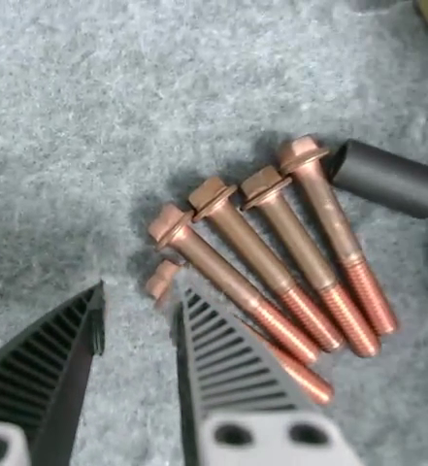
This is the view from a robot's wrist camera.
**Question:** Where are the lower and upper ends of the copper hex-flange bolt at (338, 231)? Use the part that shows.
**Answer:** (389, 332) and (292, 139)

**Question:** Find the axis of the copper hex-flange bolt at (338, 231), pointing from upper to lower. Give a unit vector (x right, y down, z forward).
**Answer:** x=0.42, y=0.91, z=-0.01

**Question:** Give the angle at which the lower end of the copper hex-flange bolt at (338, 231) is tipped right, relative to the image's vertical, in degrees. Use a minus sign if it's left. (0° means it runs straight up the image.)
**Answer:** 27

